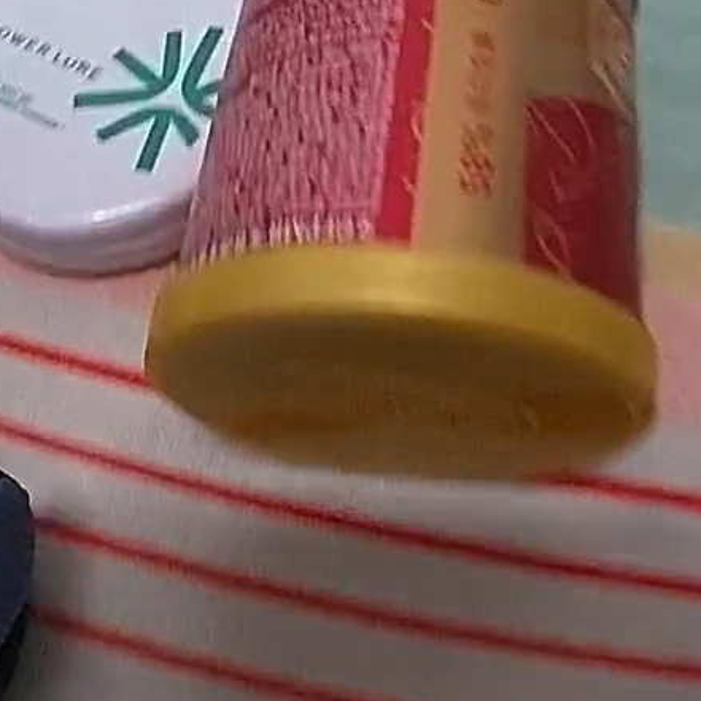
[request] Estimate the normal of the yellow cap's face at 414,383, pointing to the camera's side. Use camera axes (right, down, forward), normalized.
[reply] x=-0.12, y=0.91, z=-0.40
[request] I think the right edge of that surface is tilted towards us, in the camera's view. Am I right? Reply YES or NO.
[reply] YES
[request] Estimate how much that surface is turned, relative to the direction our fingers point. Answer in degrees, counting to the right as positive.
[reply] -7
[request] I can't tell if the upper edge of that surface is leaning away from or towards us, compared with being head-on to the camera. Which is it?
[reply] towards
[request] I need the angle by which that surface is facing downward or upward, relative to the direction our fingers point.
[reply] down by 43 degrees
